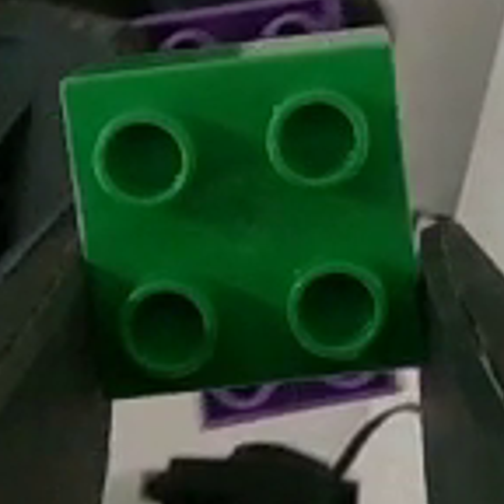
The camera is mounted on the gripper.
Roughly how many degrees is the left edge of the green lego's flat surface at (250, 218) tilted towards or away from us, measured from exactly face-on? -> away from us by 5 degrees
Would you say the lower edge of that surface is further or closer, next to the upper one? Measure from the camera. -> further
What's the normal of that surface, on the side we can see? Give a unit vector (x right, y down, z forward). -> x=-0.09, y=0.18, z=-0.98
